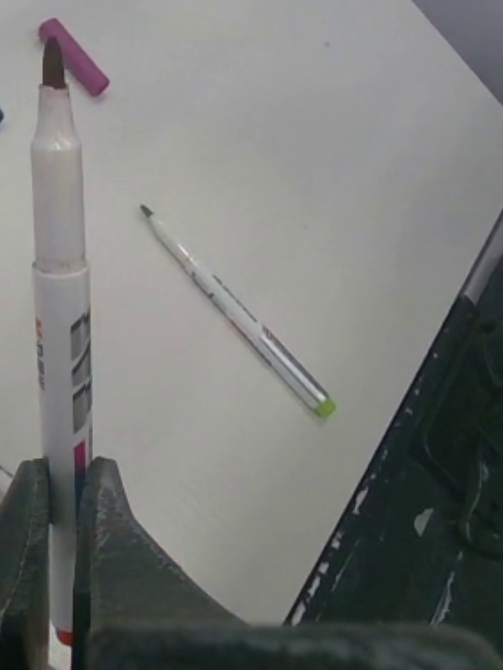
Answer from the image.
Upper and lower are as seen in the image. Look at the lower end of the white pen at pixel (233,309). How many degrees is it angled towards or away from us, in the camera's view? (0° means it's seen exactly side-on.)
Away by 8 degrees.
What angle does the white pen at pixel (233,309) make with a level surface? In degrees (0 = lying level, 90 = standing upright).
1 degree.
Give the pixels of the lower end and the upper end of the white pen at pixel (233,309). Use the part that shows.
(330,413) and (139,209)
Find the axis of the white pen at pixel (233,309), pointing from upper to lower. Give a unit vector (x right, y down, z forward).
(0.67, 0.72, 0.17)
